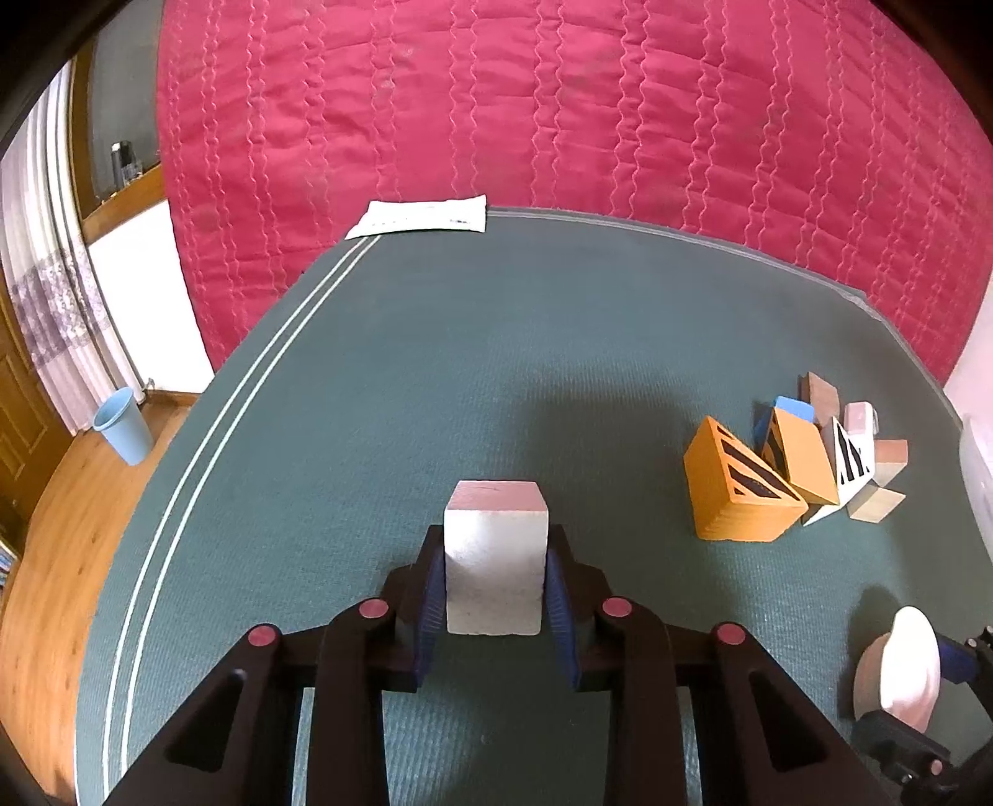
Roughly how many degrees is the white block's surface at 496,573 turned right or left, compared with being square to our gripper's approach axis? left by 3°
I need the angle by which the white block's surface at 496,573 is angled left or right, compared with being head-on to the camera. left by 3°
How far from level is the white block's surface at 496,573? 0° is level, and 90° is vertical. 47°
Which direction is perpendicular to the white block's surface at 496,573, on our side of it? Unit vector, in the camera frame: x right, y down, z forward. (-0.05, 0.02, -1.00)
